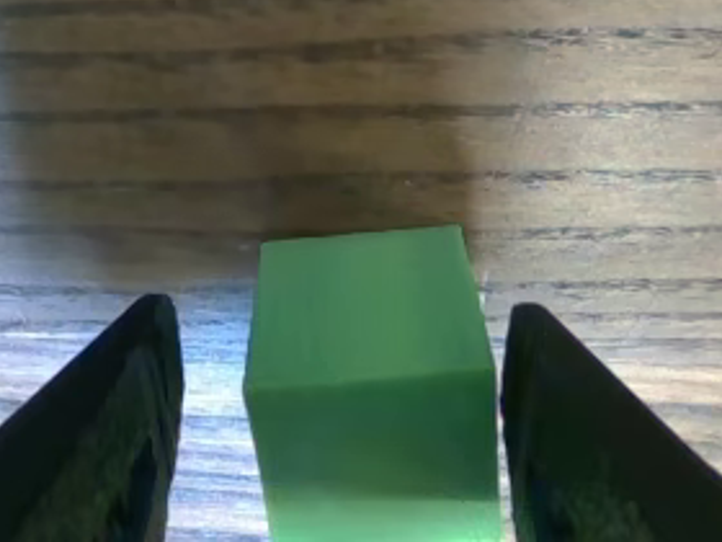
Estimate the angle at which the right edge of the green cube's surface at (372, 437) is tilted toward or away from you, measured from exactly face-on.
3 degrees away.
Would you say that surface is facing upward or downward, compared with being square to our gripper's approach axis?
Up.
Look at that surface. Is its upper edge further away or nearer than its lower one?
Nearer.
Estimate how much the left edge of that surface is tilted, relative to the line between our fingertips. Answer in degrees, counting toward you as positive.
5
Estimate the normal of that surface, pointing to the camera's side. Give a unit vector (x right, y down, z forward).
x=0.03, y=0.42, z=-0.91
